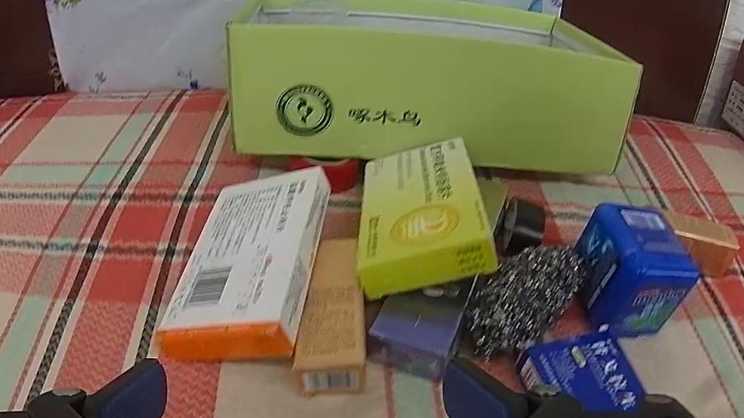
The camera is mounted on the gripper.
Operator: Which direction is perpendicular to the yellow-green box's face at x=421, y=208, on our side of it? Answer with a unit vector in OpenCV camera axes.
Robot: x=-0.30, y=-0.83, z=-0.47
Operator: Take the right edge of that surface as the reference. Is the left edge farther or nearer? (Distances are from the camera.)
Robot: farther
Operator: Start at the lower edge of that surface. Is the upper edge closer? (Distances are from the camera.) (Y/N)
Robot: N
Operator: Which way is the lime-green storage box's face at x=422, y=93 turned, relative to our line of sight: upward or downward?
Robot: down
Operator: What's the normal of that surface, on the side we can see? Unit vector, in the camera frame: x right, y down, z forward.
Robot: x=0.07, y=0.56, z=-0.83
